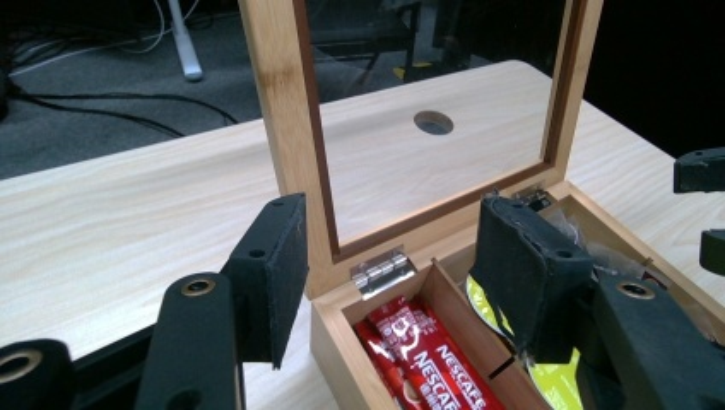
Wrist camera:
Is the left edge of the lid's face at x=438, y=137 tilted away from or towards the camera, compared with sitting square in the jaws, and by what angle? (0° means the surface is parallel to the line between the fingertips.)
Towards by 33 deg

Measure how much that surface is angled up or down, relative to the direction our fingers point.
Down by 5 deg

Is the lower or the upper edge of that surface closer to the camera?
Upper

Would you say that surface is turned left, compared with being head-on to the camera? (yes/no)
No

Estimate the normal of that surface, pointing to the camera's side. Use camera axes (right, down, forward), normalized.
(0.54, 0.33, -0.78)

